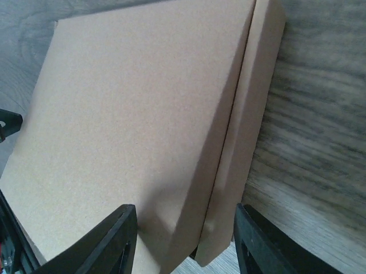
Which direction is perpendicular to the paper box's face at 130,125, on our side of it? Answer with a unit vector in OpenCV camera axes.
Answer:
x=-0.55, y=-0.22, z=-0.80
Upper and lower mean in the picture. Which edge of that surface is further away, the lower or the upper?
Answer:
the upper edge
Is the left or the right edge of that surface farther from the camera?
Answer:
the left edge
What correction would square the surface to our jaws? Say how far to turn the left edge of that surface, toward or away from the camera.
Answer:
turn it 33° toward the camera
